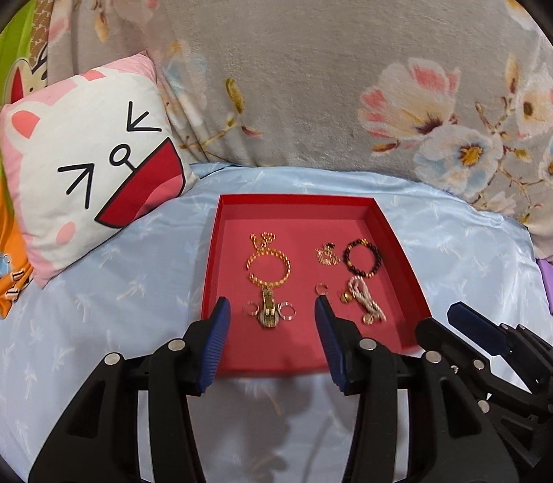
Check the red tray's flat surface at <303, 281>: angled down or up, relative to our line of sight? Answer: up
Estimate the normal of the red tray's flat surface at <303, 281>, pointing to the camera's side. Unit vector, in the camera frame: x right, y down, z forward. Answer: (0.06, -0.67, -0.74)
